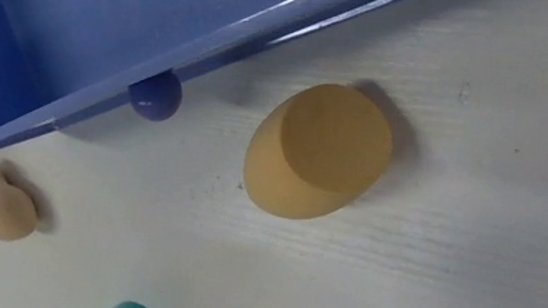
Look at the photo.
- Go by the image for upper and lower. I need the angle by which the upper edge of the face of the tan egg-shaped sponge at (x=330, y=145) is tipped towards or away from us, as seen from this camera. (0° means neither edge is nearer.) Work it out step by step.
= Normal (right, down, forward): [0.28, -0.32, -0.91]
Result: 21 degrees away
